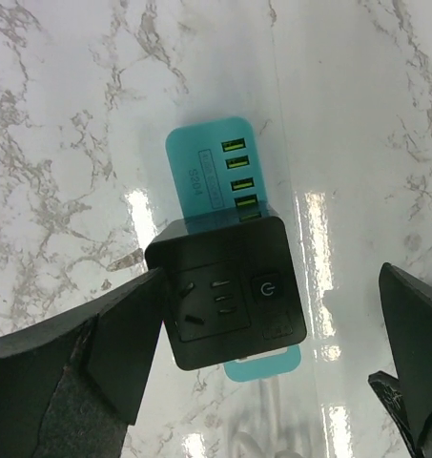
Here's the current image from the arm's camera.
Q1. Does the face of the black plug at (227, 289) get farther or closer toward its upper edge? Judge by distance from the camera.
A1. Closer.

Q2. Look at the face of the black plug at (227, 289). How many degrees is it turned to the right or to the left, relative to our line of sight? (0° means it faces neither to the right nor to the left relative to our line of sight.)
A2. 0 degrees.

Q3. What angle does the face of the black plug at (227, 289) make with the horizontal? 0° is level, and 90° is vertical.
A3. 1 degree.

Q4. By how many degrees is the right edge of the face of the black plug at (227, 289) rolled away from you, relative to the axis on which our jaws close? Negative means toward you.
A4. 7

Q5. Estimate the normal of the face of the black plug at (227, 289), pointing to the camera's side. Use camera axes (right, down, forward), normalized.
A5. (-0.03, 0.20, -0.98)

